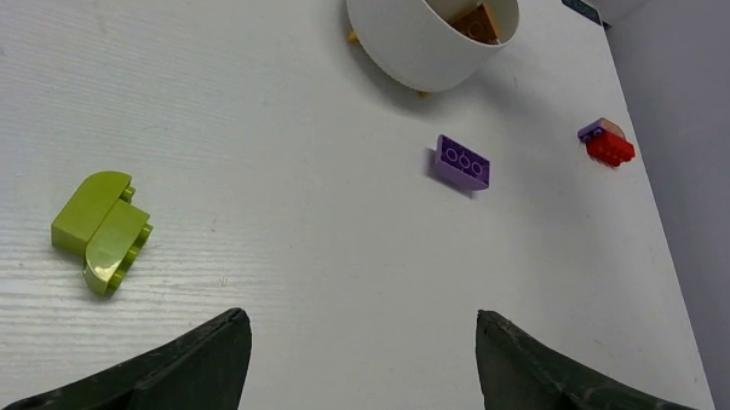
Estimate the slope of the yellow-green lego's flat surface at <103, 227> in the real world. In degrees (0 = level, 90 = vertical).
1 degree
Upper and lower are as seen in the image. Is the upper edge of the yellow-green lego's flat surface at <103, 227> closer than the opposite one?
no
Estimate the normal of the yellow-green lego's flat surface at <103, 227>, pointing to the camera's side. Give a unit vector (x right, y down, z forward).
(0.51, -0.37, -0.78)
